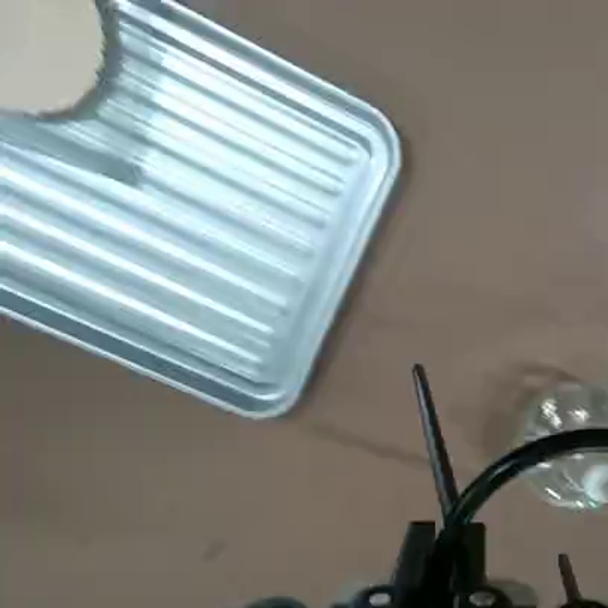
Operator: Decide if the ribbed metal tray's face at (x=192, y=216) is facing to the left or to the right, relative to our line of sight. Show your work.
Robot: Normal (right, down, forward): x=-0.24, y=0.15, z=-0.96
Result: Left
